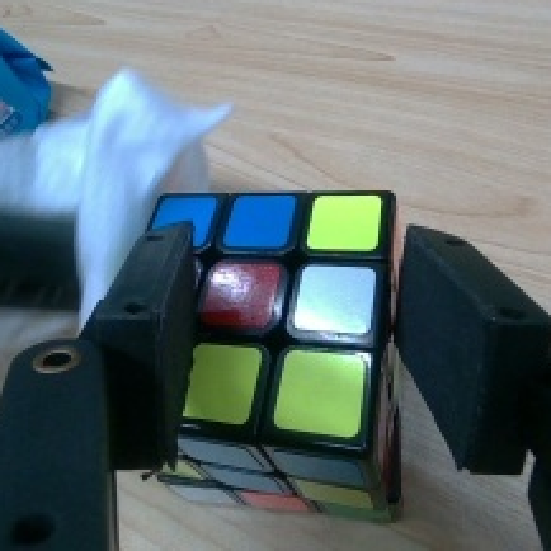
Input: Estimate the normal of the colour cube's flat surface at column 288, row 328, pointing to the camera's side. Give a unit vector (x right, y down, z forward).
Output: x=-0.20, y=-0.42, z=-0.88
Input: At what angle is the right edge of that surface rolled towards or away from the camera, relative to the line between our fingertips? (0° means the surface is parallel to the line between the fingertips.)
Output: 15 deg towards
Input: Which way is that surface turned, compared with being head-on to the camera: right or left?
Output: left
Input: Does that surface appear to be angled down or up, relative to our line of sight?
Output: up
